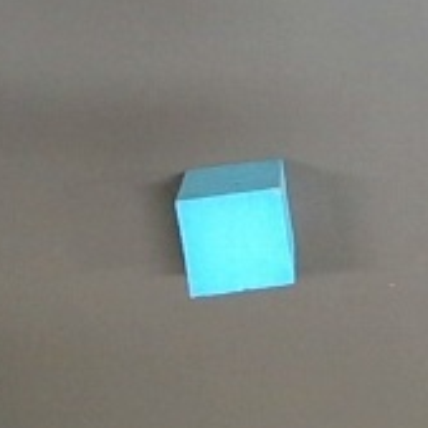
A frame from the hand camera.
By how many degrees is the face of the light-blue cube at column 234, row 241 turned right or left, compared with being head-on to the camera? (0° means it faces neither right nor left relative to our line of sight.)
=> 4 deg left
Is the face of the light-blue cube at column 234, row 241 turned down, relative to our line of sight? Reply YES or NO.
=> YES
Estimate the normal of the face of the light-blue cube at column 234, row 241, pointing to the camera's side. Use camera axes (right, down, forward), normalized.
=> [-0.08, 0.32, -0.94]
